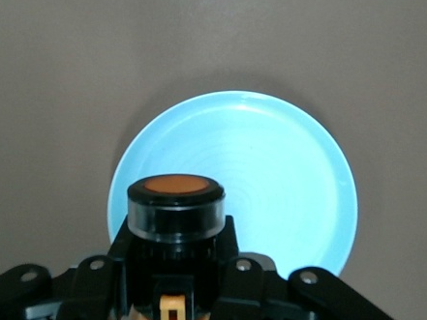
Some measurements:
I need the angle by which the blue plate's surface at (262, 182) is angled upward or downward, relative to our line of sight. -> 16° downward
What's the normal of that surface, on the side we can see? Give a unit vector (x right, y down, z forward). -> [0.04, 0.22, -0.98]
